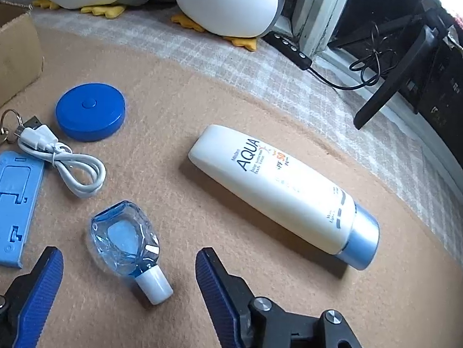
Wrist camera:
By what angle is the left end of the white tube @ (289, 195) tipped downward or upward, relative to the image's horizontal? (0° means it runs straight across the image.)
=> Upward by 34 degrees
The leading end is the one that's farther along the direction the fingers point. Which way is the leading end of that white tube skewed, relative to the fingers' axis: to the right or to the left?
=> To the left
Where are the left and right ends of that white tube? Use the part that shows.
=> (196, 138) and (373, 258)
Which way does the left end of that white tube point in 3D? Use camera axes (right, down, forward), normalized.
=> x=-0.86, y=-0.51, z=0.04
